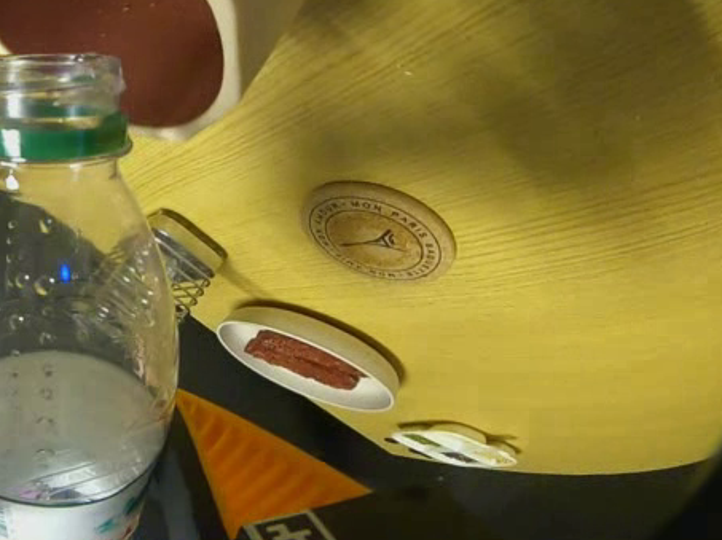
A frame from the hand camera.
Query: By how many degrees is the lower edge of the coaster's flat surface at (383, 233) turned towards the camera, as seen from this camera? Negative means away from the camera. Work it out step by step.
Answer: Normal (right, down, forward): x=-0.34, y=0.79, z=-0.51
Result: -53
